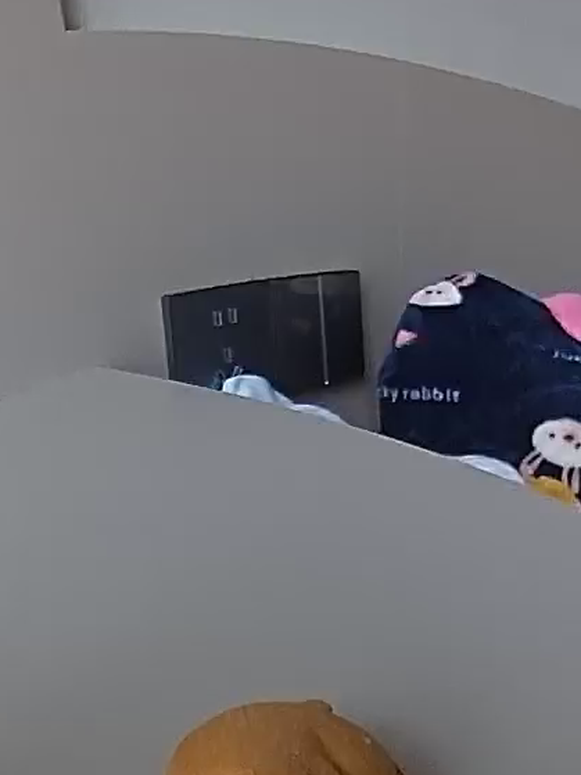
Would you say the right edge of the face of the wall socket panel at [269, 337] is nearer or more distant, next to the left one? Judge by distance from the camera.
More distant.
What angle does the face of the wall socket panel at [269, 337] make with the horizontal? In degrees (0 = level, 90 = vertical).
87°.
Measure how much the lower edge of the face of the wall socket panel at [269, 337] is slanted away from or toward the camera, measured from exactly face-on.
Away by 7°.
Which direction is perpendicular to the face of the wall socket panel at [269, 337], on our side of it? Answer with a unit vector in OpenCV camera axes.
(0.69, 0.14, -0.71)
